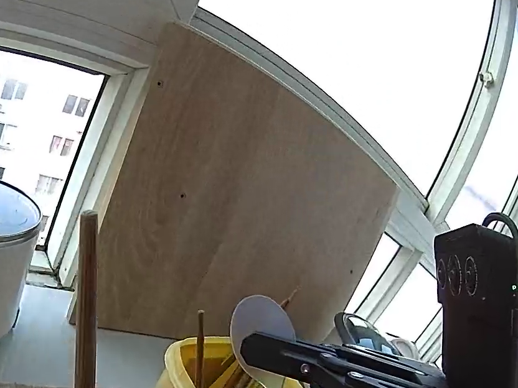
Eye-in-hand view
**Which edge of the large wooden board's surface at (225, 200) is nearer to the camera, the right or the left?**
the left edge

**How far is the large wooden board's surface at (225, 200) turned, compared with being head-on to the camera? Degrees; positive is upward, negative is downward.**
-18

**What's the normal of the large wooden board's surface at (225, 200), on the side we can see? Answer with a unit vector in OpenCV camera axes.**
(0.60, 0.26, -0.76)

